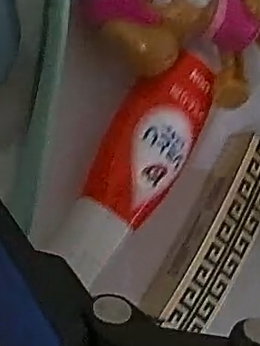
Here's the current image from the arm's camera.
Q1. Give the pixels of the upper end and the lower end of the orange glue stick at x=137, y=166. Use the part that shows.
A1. x=198, y=57 and x=66, y=269

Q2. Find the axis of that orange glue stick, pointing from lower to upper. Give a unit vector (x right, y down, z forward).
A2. (0.54, -0.82, 0.19)

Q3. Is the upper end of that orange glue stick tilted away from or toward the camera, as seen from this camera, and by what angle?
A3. Away from the camera by 12°

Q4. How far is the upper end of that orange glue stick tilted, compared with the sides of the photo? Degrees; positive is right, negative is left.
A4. 32

